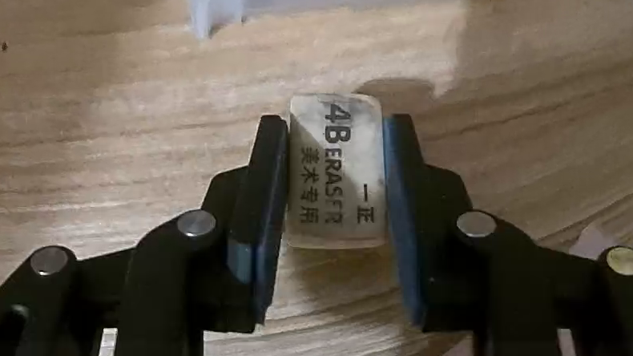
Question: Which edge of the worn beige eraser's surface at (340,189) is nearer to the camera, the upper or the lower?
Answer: lower

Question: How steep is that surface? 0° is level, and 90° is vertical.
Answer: 11°

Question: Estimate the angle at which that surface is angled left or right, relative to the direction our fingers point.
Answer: 0°

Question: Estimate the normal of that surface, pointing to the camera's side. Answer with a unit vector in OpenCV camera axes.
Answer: [-0.02, -0.16, -0.99]

